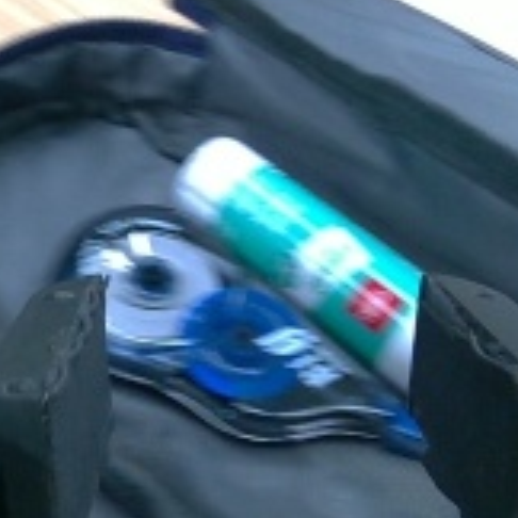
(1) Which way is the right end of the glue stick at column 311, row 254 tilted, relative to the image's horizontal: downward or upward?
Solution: Down
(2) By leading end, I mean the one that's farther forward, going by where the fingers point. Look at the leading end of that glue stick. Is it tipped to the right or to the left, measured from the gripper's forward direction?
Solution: Left
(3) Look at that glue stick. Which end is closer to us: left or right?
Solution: Right
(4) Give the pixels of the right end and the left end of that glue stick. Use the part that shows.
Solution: column 437, row 356 and column 190, row 156
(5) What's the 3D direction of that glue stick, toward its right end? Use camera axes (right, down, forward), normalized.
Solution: (0.70, 0.60, -0.39)
